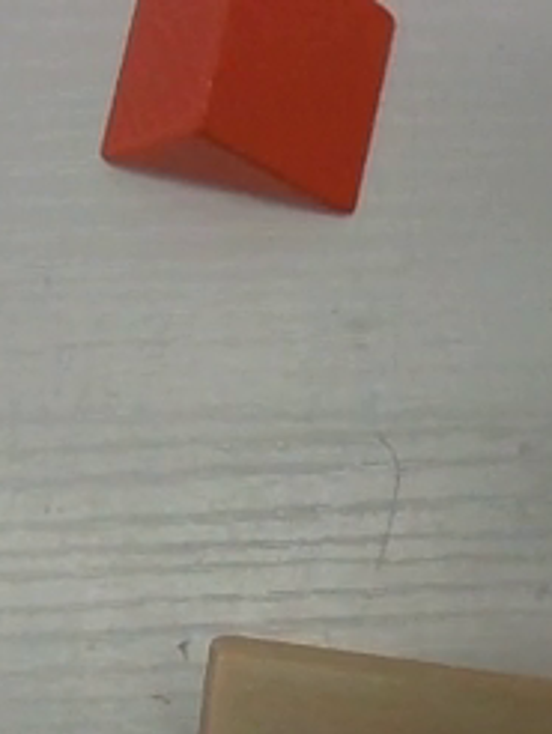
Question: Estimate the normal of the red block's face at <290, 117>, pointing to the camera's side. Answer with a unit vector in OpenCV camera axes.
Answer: x=0.58, y=-0.02, z=-0.81

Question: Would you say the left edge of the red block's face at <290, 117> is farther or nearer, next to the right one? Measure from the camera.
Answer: Nearer.

